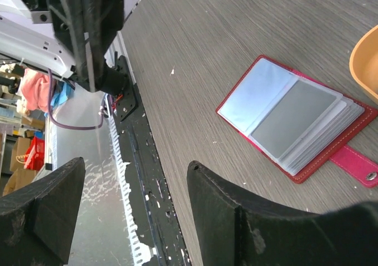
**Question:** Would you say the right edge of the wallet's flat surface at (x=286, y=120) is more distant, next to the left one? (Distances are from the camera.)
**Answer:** no

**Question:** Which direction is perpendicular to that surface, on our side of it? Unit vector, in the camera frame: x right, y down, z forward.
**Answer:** [-0.67, -0.31, -0.67]

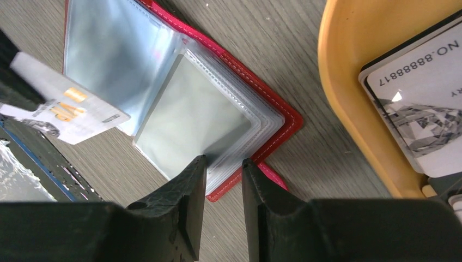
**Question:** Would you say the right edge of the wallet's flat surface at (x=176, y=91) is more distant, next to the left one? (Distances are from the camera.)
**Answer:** no

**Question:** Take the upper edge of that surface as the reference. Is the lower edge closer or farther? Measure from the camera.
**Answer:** farther

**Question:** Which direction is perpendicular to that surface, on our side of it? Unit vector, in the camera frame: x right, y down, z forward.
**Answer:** [-0.40, 0.42, -0.82]

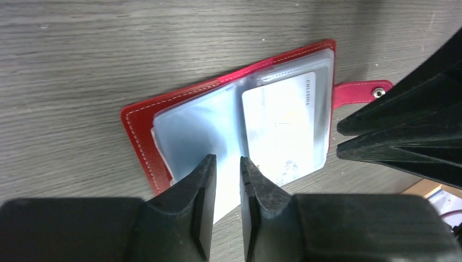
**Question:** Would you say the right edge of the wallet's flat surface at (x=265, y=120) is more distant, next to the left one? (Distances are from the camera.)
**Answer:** yes

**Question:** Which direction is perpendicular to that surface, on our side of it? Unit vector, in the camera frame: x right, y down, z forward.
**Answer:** [0.41, 0.37, -0.84]

